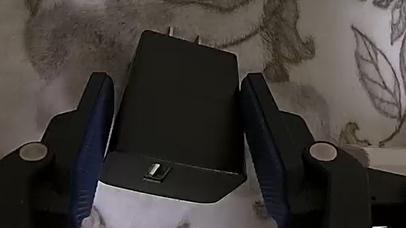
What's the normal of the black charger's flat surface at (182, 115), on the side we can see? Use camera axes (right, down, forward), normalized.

[0.28, -0.37, -0.89]

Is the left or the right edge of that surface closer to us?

Left

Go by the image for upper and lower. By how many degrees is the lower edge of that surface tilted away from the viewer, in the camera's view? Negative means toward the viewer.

-22

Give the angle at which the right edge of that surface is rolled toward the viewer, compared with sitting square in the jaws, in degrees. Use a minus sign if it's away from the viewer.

-12

